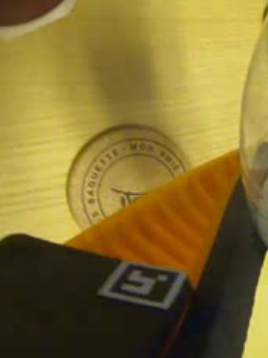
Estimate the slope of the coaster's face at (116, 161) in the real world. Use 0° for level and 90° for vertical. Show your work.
Normal (right, down, forward): x=0.57, y=0.20, z=-0.80
Up: x=0.59, y=0.18, z=-0.79
Result: 2 deg
